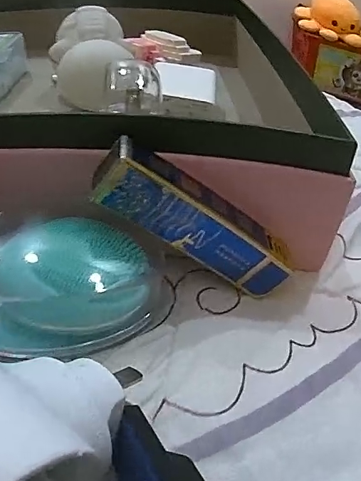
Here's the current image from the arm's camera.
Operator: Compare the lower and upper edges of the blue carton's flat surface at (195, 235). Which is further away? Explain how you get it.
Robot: Normal (right, down, forward): (0.06, 0.65, -0.76)
Result: the lower edge
